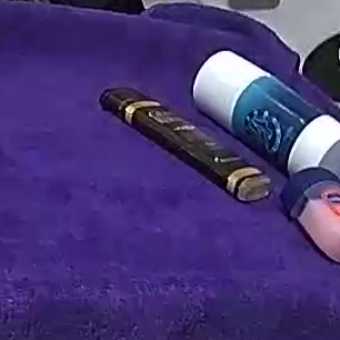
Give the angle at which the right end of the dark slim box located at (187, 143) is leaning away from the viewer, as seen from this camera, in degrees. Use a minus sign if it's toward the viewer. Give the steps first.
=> Ends: right (268, 201); left (103, 89)
Axis, left to right (right, down, forward): [0.73, 0.51, -0.44]
Result: -27
